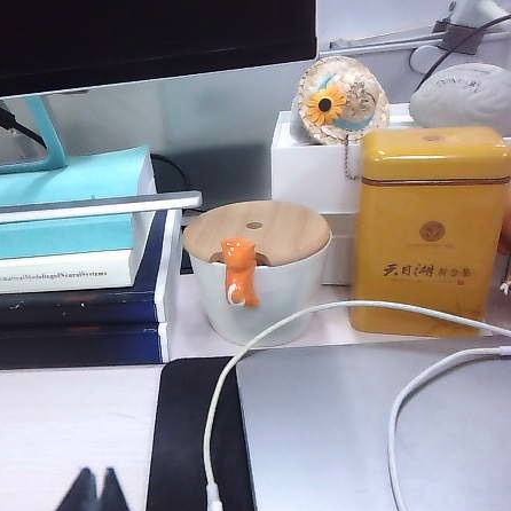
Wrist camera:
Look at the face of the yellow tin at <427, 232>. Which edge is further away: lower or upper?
the lower edge
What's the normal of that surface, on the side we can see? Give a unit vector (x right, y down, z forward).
(-0.16, 0.45, -0.88)
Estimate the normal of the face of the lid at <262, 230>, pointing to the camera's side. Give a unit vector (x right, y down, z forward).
(-0.01, -0.87, -0.49)
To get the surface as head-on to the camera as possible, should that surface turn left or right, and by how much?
turn it 2 degrees right
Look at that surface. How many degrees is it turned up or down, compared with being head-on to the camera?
63 degrees up
